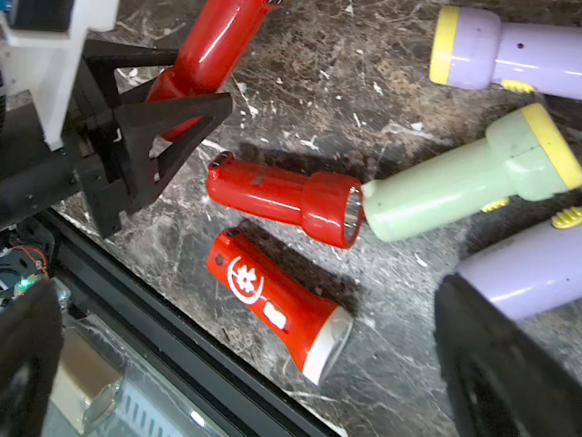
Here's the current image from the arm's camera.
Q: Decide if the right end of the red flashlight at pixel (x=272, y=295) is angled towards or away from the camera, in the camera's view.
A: towards
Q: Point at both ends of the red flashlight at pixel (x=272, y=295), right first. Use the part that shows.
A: (x=337, y=358) and (x=215, y=240)
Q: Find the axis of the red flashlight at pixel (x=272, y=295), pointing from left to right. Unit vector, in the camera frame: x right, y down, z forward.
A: x=0.76, y=0.52, z=-0.39
